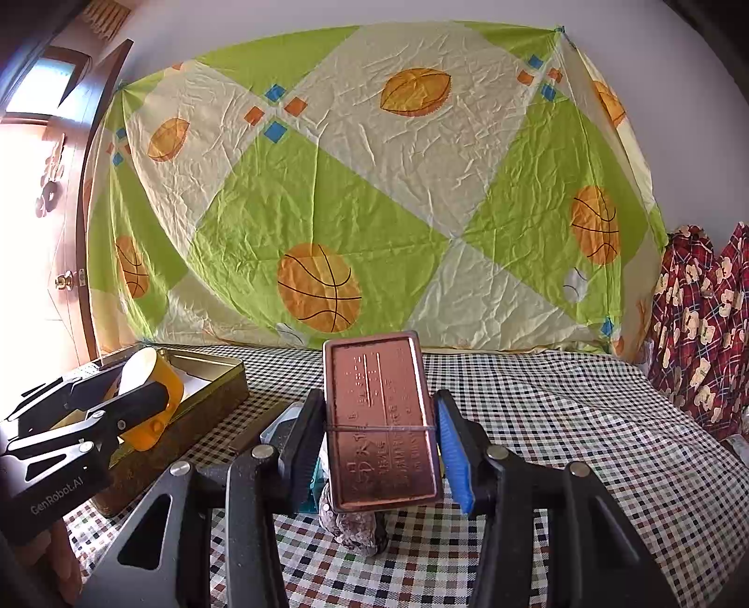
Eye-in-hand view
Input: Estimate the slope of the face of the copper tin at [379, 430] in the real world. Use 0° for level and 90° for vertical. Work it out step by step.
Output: Normal (right, down, forward): x=-0.07, y=-0.57, z=-0.82
Up: x=-0.02, y=-0.98, z=-0.18
Result: 44 deg
